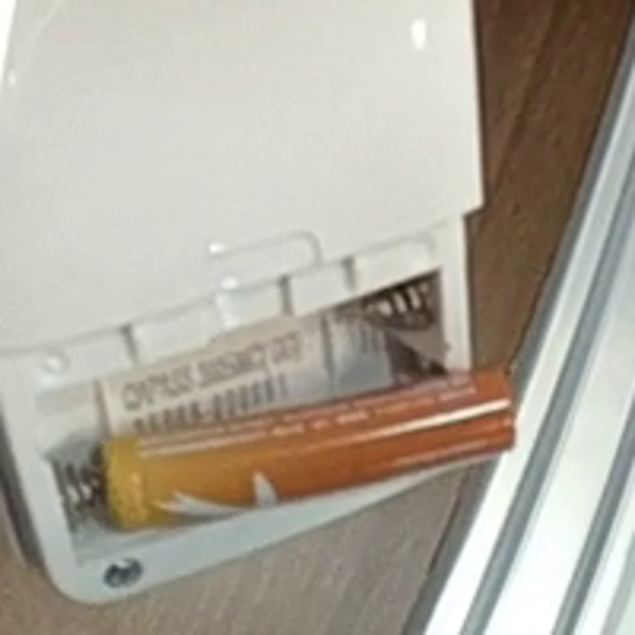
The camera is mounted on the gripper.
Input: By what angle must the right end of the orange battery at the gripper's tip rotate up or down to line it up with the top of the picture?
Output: turn it down by 12 deg
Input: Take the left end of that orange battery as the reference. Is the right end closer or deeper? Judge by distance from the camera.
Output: deeper
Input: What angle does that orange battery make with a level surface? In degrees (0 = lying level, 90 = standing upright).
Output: 10 deg
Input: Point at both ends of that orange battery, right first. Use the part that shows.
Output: (x=515, y=401) and (x=104, y=490)
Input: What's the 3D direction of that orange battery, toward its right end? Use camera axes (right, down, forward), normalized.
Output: (0.94, -0.18, 0.31)
